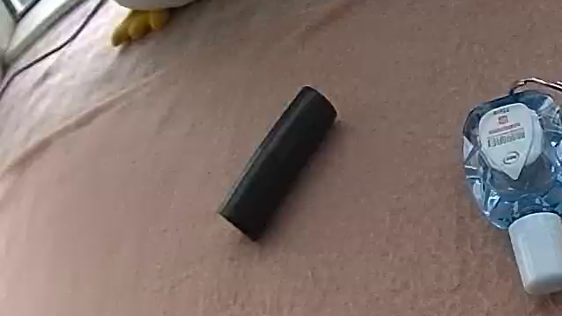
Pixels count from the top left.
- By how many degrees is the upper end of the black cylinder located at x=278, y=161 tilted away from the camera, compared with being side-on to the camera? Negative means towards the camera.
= 8
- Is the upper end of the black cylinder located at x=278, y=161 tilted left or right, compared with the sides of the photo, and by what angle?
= right by 32 degrees
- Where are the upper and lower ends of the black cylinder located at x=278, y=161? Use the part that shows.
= x=324, y=95 and x=238, y=231
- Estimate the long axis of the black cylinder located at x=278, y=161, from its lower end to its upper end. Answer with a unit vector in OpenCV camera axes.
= [0.57, -0.81, 0.14]
